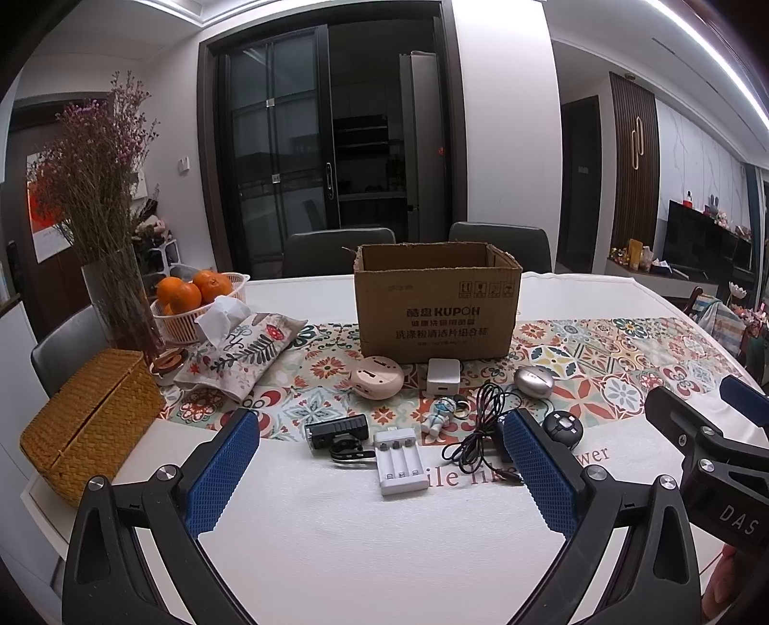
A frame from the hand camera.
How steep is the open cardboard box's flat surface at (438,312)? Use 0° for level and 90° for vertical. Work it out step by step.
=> Normal (right, down, forward): (0.01, 0.46, -0.89)
Up: (-0.05, -0.89, -0.45)
Result: 90 deg.
